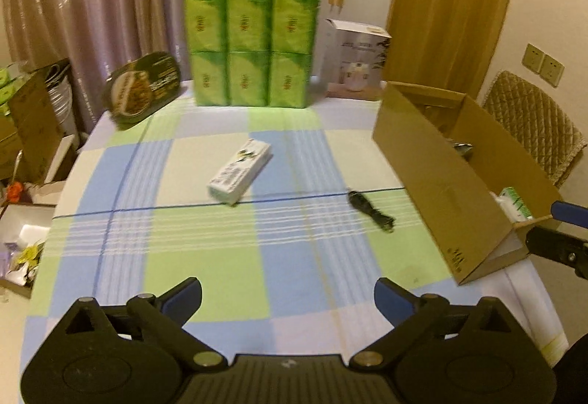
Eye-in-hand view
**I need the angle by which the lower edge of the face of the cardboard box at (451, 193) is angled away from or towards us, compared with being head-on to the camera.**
Away by 8°.

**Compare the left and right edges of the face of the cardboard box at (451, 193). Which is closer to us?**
Right.

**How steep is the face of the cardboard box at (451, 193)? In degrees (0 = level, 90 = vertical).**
87°.

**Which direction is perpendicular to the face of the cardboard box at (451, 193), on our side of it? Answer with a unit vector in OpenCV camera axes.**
(-0.98, 0.12, -0.17)

